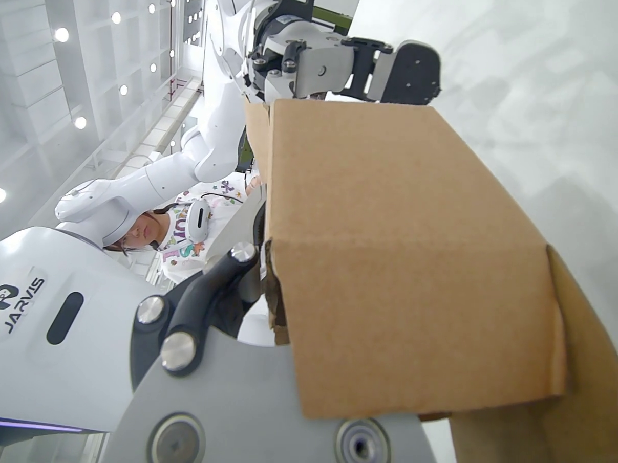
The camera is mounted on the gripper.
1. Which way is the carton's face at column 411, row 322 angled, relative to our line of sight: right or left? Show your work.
Normal (right, down, forward): x=0.11, y=-0.15, z=-0.98
Result: right
